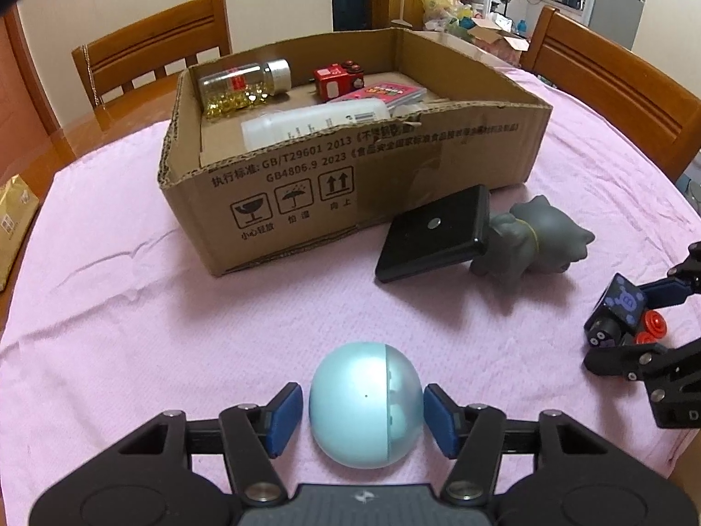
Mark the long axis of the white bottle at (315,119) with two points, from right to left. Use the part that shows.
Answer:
(388,106) and (243,137)
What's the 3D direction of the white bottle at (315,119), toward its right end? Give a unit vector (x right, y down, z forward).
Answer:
[0.92, -0.30, 0.24]
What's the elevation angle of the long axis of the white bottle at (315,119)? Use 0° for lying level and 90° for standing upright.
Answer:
2°.
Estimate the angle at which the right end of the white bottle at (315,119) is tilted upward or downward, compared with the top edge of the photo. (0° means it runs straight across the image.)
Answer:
12° upward.
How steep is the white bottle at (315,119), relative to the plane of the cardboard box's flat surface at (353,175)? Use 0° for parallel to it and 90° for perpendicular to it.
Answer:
1°.
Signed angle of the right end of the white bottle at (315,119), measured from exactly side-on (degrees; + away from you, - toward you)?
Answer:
15
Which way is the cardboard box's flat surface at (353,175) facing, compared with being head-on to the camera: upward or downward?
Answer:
Downward.
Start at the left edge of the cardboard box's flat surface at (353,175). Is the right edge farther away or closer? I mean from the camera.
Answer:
Farther away.
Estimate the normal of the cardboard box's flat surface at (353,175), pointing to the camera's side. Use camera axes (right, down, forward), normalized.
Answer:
[0.37, 0.72, -0.59]
